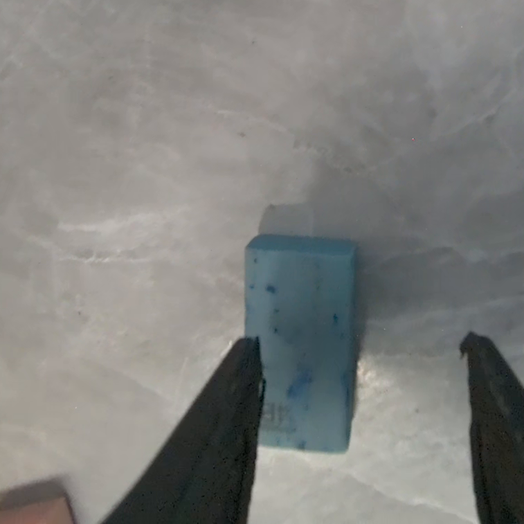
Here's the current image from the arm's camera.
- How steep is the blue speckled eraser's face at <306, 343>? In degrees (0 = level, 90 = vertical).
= 3 deg.
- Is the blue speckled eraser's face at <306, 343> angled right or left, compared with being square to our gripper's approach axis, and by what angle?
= Left by 3 deg.
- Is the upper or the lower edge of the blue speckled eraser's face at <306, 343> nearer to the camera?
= Upper.
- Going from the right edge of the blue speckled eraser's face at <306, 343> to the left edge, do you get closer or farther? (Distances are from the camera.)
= Farther.
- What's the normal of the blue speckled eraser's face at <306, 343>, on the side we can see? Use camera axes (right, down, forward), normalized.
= (-0.26, 0.34, -0.90)
